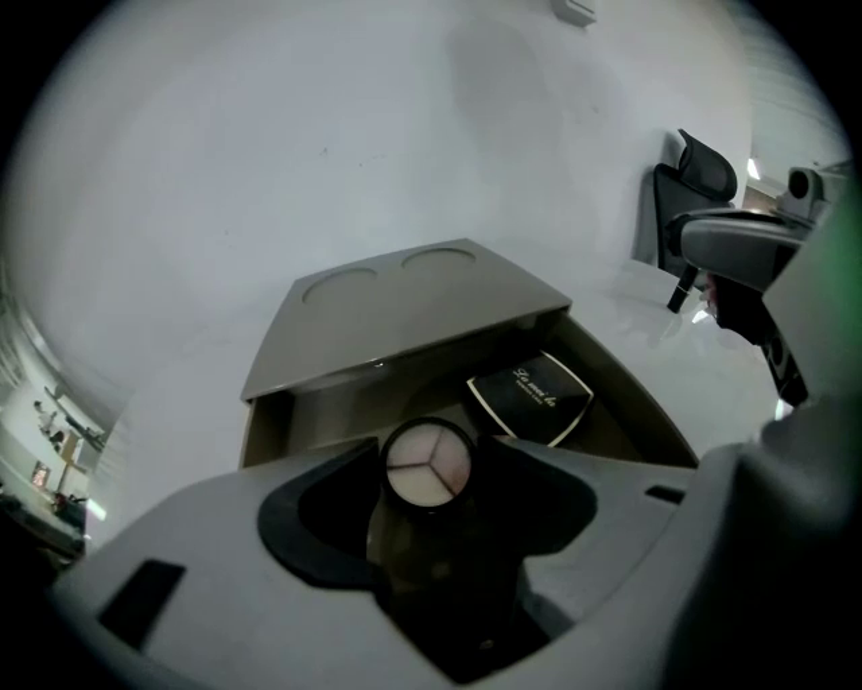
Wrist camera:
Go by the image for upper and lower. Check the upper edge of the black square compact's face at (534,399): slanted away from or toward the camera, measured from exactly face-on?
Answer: Away
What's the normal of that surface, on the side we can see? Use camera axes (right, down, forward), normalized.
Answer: [-0.07, -0.70, -0.72]
